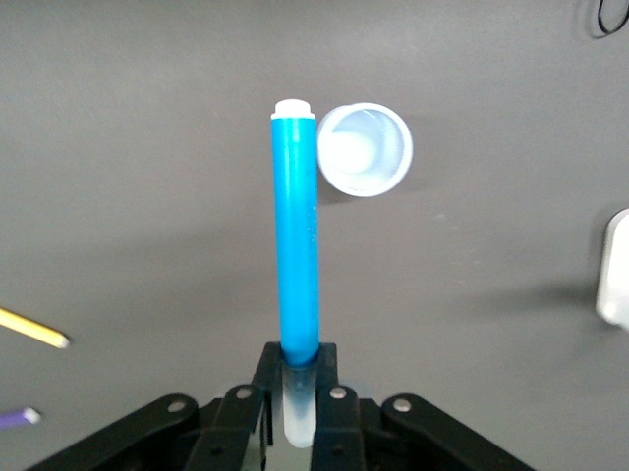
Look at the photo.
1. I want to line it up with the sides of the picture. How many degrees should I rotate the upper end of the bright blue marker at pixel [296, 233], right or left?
Turn it 1 deg right
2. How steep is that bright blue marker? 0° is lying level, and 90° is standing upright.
5 deg
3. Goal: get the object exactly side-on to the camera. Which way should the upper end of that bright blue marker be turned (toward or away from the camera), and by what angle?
Turn it 14 deg away from the camera
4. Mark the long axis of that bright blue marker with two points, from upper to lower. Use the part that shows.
[293, 99] and [300, 366]
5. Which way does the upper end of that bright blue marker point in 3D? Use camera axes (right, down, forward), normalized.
x=-0.01, y=-0.97, z=-0.23
